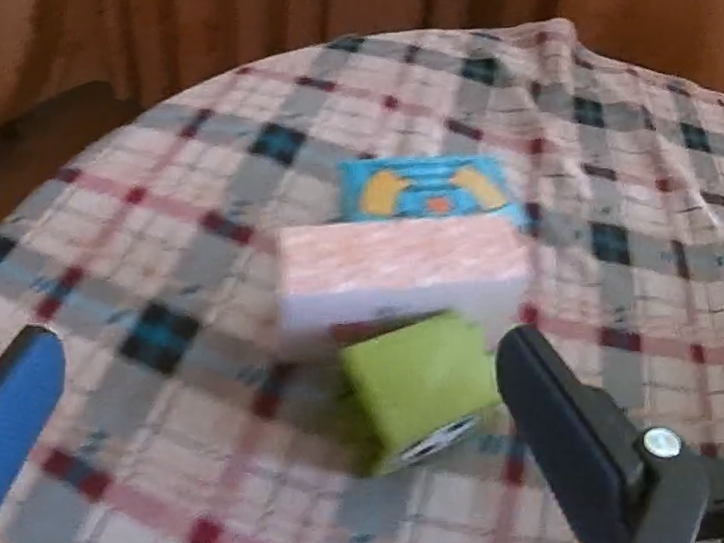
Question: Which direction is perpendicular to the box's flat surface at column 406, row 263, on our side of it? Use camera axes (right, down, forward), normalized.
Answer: x=0.10, y=-0.59, z=-0.80

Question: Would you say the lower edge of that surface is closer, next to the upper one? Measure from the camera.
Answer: yes

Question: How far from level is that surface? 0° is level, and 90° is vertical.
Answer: 3°

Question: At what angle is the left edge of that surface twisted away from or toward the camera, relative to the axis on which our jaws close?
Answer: 2° away

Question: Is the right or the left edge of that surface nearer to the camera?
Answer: left

